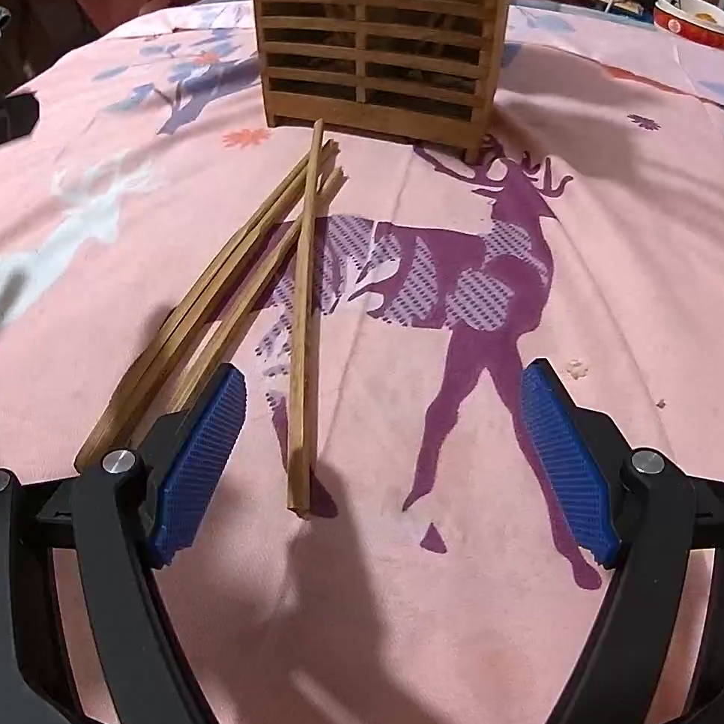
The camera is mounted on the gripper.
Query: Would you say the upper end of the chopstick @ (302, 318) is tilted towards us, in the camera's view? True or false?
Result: False
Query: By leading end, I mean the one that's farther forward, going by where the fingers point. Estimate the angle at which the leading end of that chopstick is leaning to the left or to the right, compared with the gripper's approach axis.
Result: Left by 5°
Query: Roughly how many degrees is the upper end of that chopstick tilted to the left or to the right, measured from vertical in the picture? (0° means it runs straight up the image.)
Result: Right by 2°
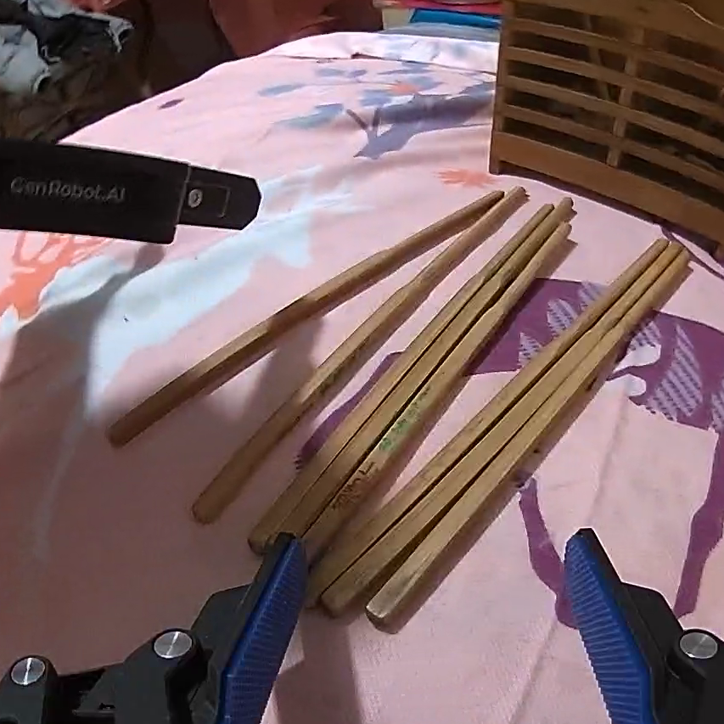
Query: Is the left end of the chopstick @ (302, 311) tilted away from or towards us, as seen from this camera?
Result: Towards
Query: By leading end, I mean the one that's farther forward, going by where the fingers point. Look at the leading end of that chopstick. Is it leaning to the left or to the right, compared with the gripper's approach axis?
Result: Right
